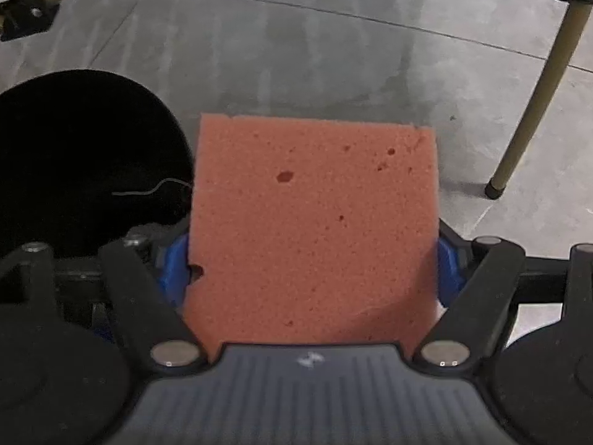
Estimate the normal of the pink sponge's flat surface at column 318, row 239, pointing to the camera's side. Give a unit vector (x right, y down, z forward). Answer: x=0.01, y=-0.06, z=-1.00
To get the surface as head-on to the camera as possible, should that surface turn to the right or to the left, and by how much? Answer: Turn it 3 degrees left
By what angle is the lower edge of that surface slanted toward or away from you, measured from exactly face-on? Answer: 1 degree toward
